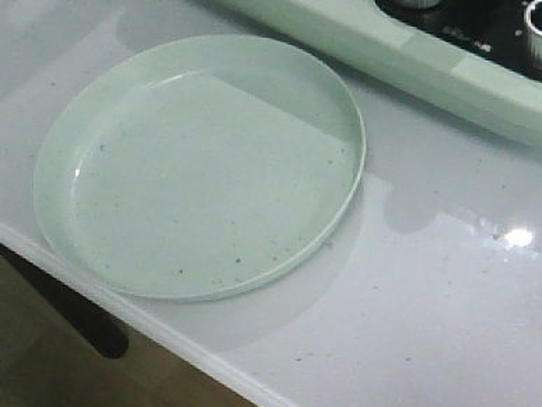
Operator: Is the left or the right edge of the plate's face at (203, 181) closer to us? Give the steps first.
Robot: Normal (right, down, forward): x=-0.24, y=-0.58, z=-0.78
Result: right
